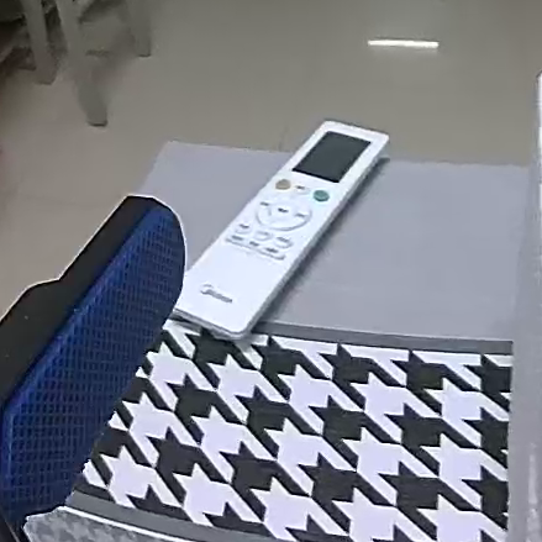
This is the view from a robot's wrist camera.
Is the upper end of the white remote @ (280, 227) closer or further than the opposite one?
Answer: further
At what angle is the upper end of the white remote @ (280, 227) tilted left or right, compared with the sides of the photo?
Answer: 39 degrees right
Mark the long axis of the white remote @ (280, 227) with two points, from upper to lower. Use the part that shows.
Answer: (366, 120) and (196, 332)
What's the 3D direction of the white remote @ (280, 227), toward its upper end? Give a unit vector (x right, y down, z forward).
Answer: (0.49, -0.65, 0.58)
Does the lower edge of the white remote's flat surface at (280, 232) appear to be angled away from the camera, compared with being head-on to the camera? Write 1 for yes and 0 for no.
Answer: 0
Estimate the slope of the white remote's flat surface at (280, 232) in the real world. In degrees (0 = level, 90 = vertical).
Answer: 1 degree
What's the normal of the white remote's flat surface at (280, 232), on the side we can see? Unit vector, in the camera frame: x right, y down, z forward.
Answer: (-0.09, -0.70, -0.71)
